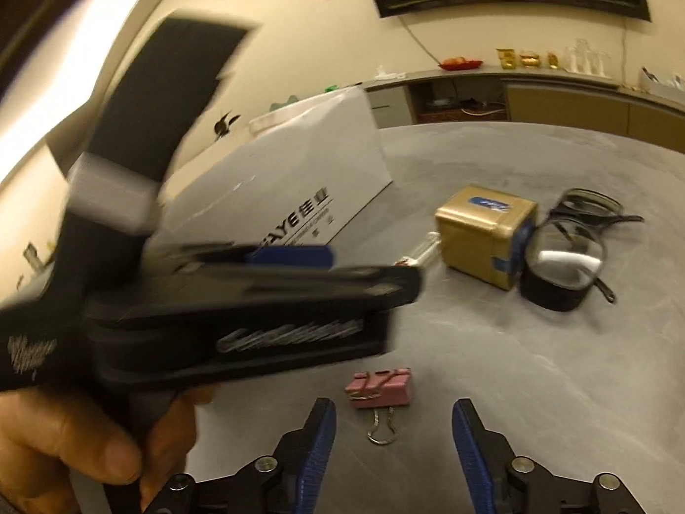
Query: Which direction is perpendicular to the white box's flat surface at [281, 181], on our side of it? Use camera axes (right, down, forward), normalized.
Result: (0.75, 0.15, -0.65)
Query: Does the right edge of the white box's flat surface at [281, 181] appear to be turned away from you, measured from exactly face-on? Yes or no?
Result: yes
